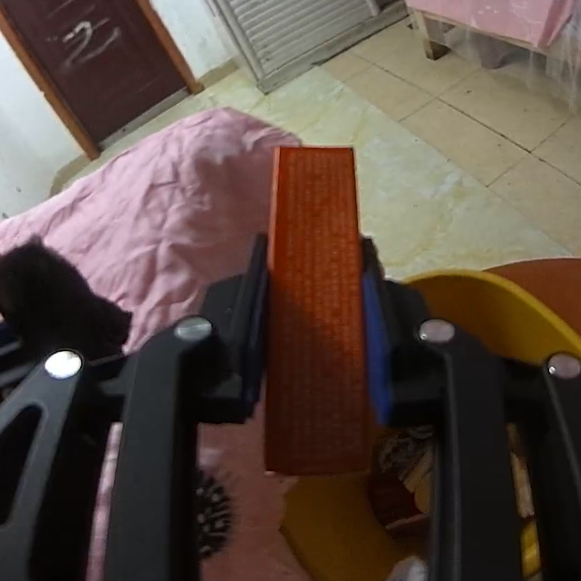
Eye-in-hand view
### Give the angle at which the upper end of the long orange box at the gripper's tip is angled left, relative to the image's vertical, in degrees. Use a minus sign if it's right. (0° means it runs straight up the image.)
1

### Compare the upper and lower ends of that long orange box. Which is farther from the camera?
Upper

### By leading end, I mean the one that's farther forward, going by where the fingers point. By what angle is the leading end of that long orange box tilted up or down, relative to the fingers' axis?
40 deg up

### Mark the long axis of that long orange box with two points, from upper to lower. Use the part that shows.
<314, 145> and <317, 475>

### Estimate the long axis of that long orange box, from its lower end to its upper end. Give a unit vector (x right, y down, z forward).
(0.02, -0.96, 0.28)

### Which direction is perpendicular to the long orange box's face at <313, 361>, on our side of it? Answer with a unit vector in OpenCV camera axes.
(-0.01, -0.26, -0.97)

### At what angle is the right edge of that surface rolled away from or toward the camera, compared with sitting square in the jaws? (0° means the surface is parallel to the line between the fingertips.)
2 deg away

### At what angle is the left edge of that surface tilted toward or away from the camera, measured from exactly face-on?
2 deg toward

